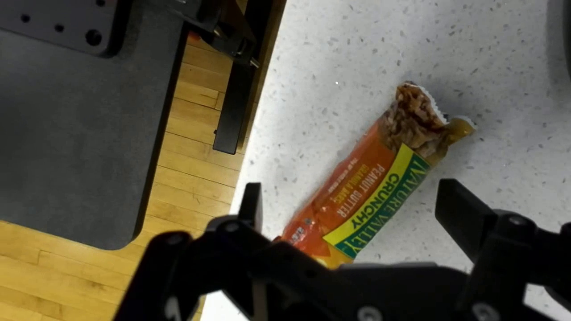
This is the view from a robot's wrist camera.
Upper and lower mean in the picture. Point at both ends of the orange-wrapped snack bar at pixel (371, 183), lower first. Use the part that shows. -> (305, 261) and (441, 100)
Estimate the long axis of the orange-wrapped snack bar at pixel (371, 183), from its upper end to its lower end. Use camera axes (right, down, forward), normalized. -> (-0.62, 0.78, 0.13)
